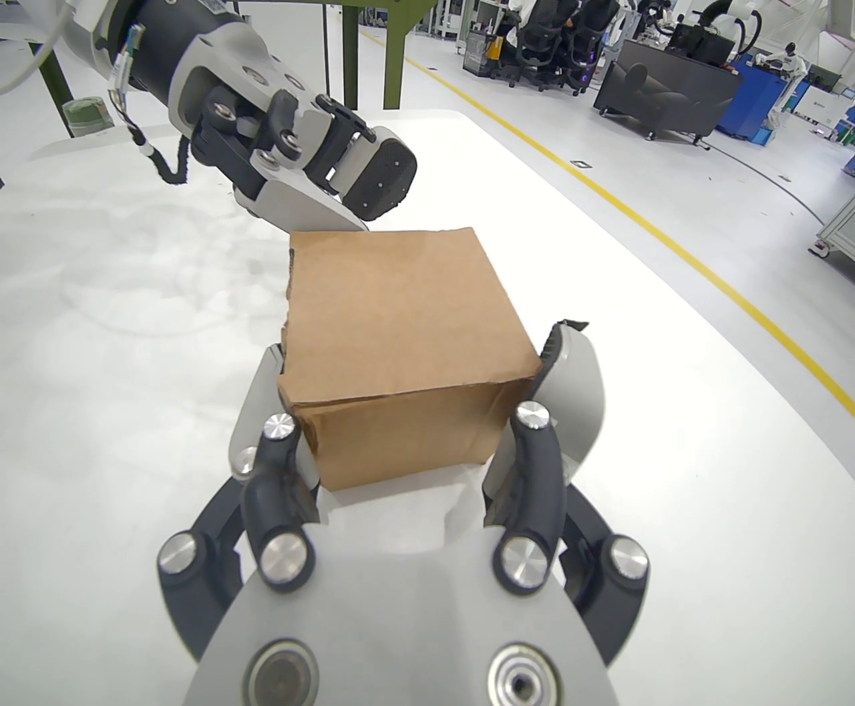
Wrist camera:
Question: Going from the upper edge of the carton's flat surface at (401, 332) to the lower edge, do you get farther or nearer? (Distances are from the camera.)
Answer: nearer

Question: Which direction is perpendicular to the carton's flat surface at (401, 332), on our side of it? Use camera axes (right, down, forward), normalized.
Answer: (0.12, -0.59, -0.80)

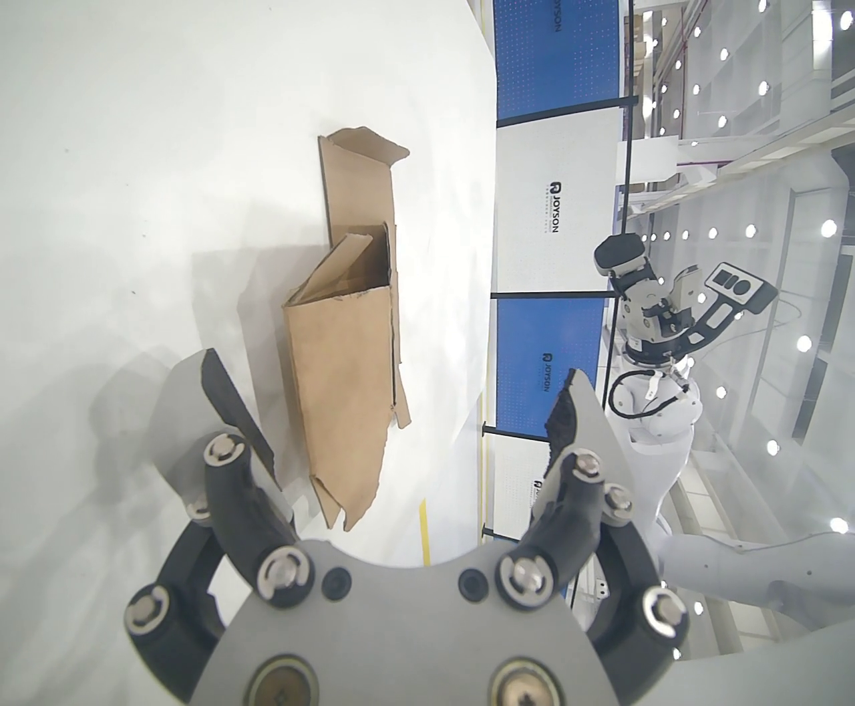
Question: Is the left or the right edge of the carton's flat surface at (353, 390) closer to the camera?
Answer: left

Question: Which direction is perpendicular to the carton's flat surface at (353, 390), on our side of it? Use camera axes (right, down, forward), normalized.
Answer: (0.91, 0.14, -0.39)

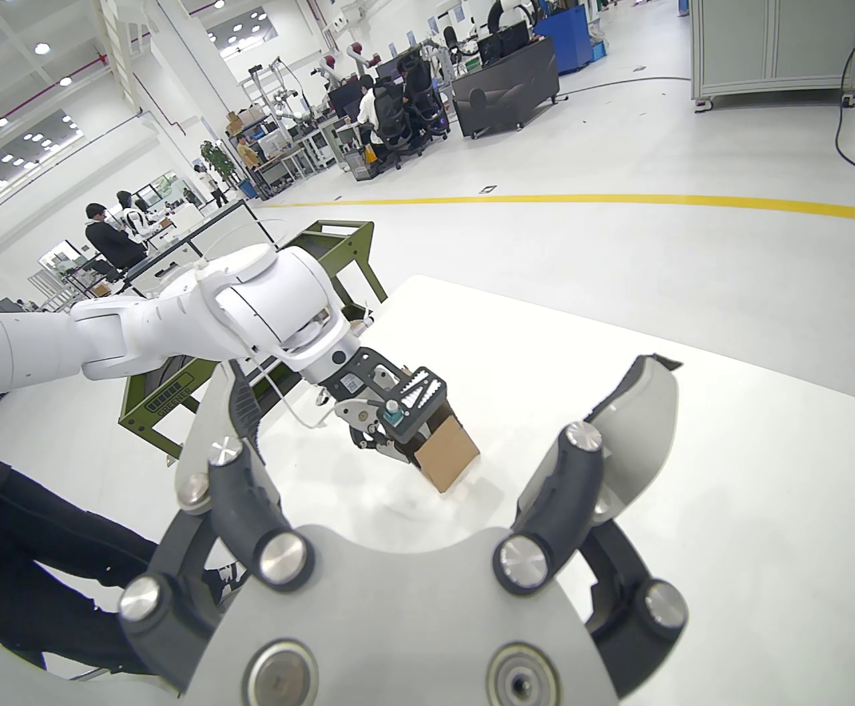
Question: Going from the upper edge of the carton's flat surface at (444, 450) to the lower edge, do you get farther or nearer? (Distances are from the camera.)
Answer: farther

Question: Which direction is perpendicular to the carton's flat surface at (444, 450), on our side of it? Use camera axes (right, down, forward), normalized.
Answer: (0.56, 0.36, -0.74)

